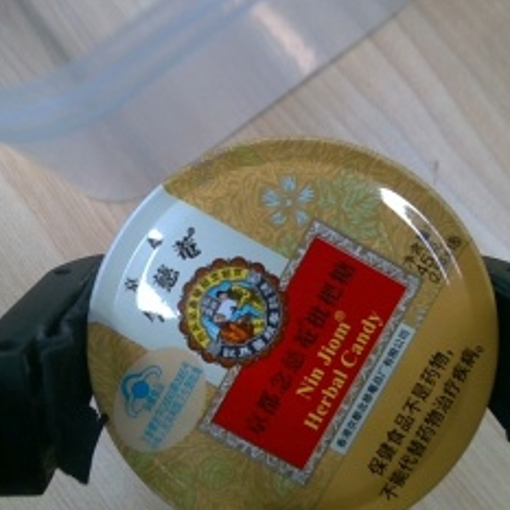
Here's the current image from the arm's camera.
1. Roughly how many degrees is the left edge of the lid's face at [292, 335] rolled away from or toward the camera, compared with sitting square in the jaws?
away by 2 degrees
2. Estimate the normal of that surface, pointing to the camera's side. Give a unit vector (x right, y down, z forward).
(0.01, 0.07, -1.00)
